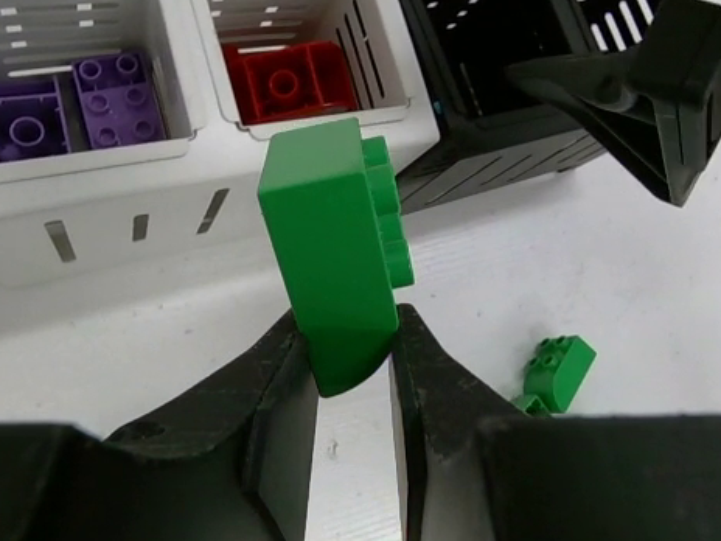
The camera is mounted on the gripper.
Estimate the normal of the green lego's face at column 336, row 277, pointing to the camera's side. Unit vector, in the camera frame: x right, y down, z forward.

[0.01, 0.52, -0.85]

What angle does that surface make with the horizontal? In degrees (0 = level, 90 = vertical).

46°

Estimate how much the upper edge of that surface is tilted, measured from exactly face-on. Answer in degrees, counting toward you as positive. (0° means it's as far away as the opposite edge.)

32

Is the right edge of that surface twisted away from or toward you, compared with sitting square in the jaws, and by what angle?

2° away

